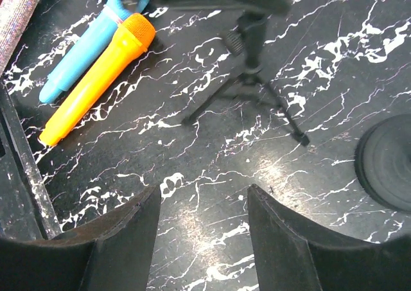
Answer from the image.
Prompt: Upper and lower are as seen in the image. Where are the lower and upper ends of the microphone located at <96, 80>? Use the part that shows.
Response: <44, 143> and <147, 20>

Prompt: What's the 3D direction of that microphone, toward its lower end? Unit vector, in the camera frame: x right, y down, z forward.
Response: x=-0.69, y=0.72, z=0.10

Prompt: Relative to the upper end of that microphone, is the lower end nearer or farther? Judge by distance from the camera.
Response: farther

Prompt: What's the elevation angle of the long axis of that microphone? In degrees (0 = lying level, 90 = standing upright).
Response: 5°

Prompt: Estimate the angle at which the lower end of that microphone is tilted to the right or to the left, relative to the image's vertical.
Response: 40° left

